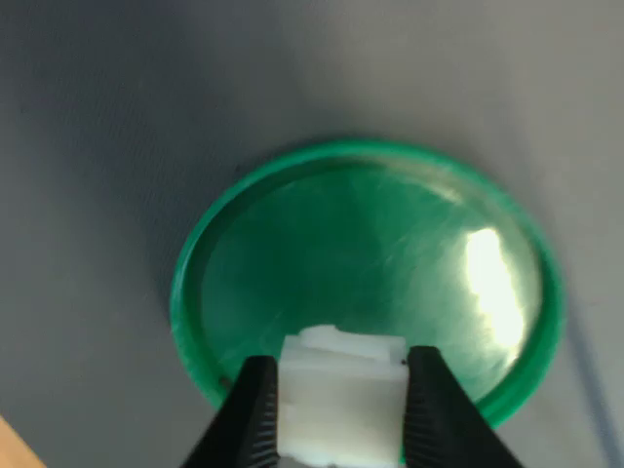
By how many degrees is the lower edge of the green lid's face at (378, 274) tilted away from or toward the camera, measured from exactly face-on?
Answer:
28° away.
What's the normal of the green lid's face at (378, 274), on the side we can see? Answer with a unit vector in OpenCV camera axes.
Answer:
x=-0.10, y=0.42, z=-0.90
